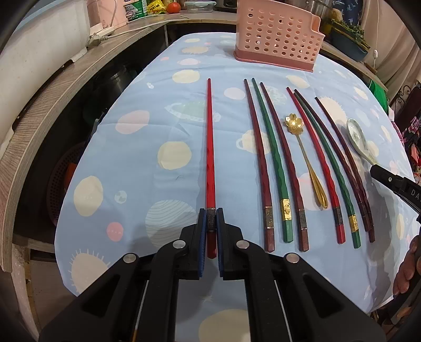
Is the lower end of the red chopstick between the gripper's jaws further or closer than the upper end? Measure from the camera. closer
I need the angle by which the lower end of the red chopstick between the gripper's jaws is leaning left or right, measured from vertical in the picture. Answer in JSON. {"direction": "right", "degrees": 1}
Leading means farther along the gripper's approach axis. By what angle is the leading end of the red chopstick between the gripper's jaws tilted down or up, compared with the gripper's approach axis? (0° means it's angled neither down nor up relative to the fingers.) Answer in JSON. {"direction": "up", "degrees": 45}
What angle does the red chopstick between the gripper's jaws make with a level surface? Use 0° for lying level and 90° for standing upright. 3°
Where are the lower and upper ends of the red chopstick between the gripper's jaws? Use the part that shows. (211, 258) and (208, 78)
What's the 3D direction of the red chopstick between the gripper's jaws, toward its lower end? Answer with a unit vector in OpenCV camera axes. x=0.01, y=0.87, z=-0.50
